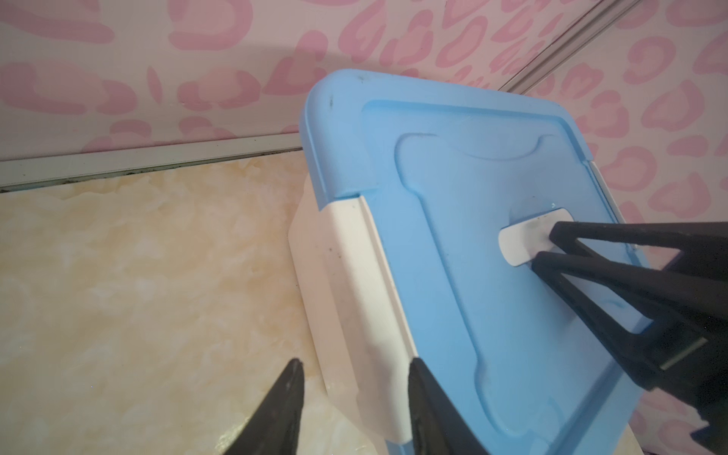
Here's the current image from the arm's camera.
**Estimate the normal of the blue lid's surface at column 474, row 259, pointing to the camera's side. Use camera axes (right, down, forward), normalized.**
(0.48, -0.32, -0.82)

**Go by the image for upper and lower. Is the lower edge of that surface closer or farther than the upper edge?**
Closer

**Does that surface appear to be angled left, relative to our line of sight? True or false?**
False

